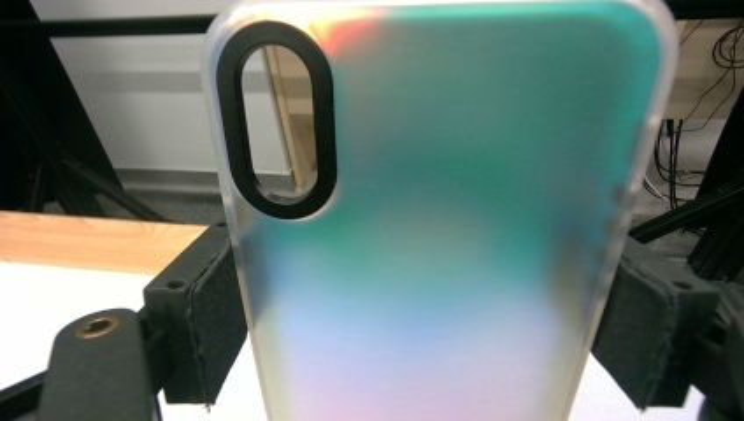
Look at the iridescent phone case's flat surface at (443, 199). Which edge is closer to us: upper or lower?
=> The upper edge
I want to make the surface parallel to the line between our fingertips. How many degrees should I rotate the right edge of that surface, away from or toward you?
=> Turn it 2 degrees away from me
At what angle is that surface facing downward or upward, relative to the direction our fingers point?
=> 9 degrees downward
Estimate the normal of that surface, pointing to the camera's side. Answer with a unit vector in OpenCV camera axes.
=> [-0.03, 0.45, -0.89]
